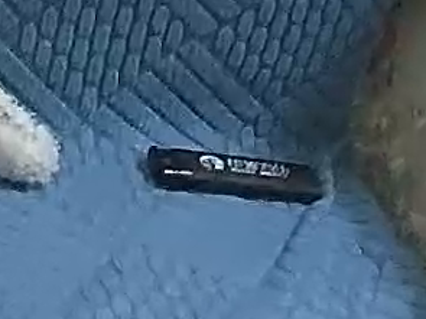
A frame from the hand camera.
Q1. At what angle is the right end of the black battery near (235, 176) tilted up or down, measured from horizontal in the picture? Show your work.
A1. Ends: right (328, 188); left (141, 165)
Result: down by 7°

